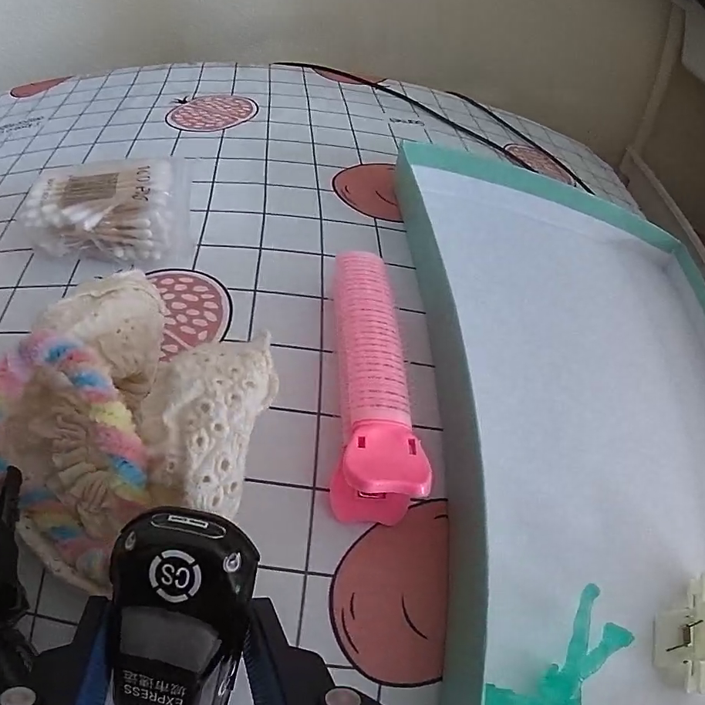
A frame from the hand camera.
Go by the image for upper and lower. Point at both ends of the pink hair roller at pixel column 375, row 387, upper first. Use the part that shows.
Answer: column 353, row 251 and column 384, row 524
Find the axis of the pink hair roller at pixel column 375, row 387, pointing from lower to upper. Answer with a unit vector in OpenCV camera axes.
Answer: [-0.07, -0.77, 0.63]
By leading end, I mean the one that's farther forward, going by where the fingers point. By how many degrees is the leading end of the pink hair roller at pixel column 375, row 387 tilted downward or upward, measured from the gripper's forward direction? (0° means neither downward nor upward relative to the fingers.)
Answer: 53 degrees up
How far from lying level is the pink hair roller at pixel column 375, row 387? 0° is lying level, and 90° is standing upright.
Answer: 3 degrees
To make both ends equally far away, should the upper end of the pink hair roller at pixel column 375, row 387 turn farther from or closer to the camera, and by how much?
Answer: turn it 38 degrees closer to the camera
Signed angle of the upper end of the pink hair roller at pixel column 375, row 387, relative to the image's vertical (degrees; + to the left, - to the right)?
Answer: 6
